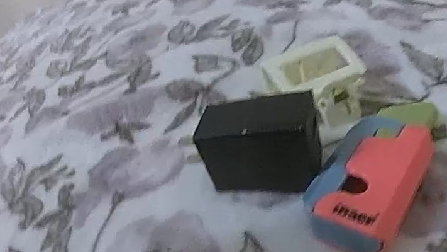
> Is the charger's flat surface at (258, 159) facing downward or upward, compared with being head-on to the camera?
Down.
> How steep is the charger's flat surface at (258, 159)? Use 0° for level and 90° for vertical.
87 degrees.
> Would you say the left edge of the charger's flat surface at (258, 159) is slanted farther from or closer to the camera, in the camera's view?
Farther.
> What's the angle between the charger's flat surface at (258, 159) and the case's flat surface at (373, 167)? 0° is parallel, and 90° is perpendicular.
90 degrees.
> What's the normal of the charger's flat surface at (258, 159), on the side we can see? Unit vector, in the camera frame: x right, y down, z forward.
(-0.29, 0.62, -0.73)
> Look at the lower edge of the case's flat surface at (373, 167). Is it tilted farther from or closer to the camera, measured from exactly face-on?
Closer.
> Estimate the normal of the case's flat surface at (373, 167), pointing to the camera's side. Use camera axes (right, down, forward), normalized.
(-0.27, -0.78, -0.56)
